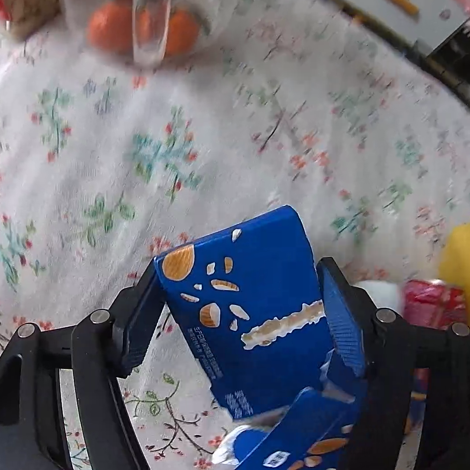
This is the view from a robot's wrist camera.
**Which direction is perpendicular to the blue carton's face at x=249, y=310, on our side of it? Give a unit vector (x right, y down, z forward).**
x=0.01, y=0.18, z=-0.98

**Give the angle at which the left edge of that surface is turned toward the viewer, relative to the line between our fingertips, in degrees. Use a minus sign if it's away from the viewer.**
2

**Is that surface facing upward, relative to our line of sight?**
no

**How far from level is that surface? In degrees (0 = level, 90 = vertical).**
23 degrees

